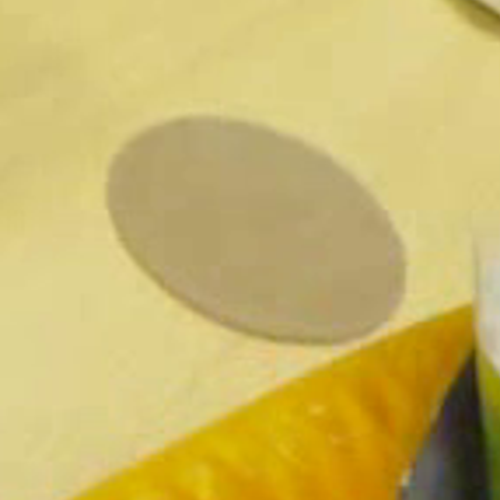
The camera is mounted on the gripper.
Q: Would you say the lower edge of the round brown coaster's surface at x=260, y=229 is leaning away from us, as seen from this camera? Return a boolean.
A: False
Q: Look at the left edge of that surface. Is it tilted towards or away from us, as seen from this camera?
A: Towards.
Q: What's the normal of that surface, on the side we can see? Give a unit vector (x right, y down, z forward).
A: x=0.39, y=-0.62, z=-0.68
